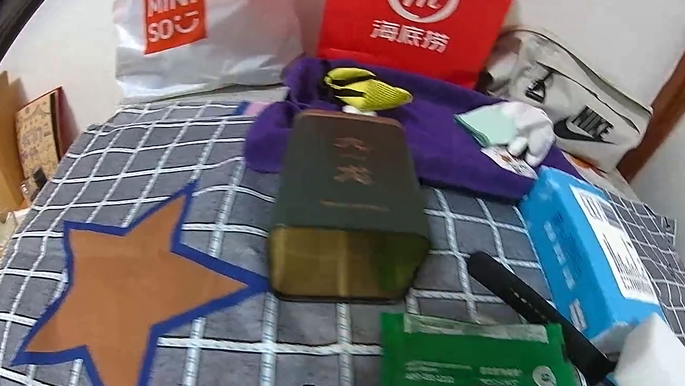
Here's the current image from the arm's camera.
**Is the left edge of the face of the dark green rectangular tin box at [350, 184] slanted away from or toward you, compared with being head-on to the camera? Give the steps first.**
Normal (right, down, forward): x=0.13, y=-0.76, z=-0.64
Result: Toward

